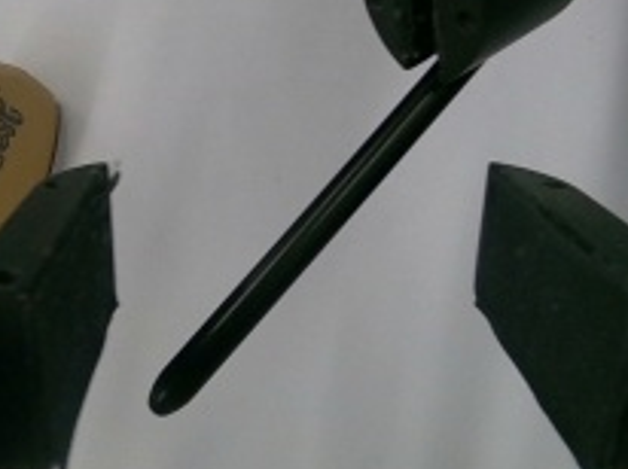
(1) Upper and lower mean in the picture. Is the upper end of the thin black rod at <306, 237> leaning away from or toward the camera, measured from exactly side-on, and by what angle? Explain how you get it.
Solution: Ends: upper <458, 64>; lower <154, 410>
Axis, lower to upper (right, down, forward): [0.65, -0.74, 0.15]
Result: Away by 9°.
